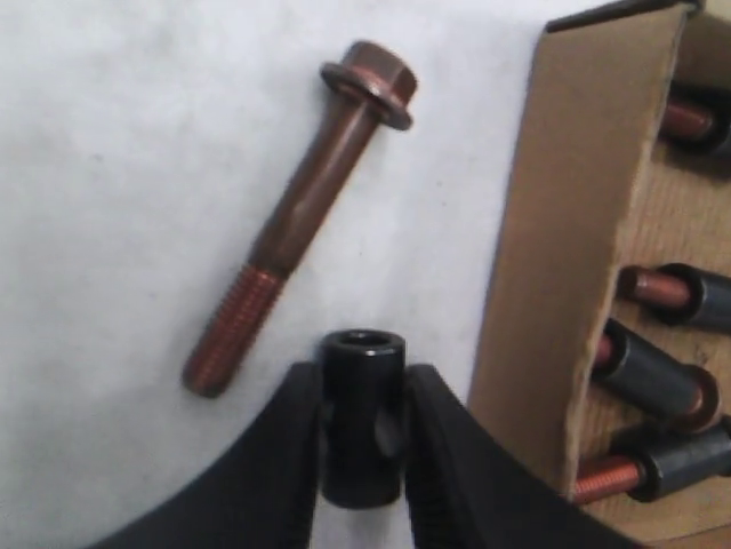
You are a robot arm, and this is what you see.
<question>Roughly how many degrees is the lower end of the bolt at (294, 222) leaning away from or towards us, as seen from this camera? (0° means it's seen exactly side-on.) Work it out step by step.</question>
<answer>Ends: lower (196, 394); upper (390, 52)
Axis, upper to lower (right, down, forward): [-0.50, 0.86, 0.07]
Result: 4 degrees away from us</answer>
